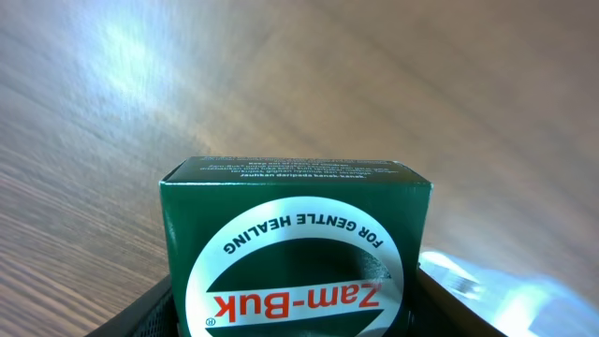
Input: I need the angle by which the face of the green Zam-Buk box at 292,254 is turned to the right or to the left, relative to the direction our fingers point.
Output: Right by 10°.
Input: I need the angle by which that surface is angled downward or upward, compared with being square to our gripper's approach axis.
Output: Up by 14°.
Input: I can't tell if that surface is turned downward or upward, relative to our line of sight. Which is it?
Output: Down.
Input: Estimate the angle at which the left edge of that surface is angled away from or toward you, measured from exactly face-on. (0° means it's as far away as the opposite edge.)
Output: Toward by 9°.
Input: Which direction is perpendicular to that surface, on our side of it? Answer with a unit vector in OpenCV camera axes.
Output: x=0.16, y=0.21, z=-0.97
